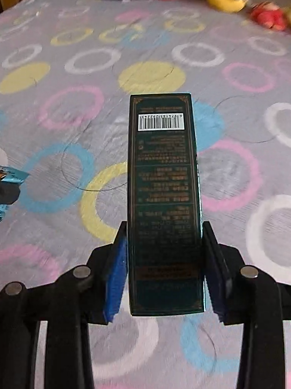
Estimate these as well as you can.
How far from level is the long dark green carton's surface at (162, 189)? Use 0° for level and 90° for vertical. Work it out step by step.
Normal (right, down, forward): (-0.13, -0.22, -0.97)
Up: (-0.04, -0.45, -0.89)
Result: 15 degrees.
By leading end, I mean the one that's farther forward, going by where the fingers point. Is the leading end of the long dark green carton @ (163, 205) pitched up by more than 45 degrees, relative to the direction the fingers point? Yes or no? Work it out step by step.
Ends: upper (162, 93); lower (165, 316)
Axis, lower to upper (right, down, forward): (0.01, -0.97, 0.23)
Fingers: (0.09, -0.35, 0.93)
Result: Yes.
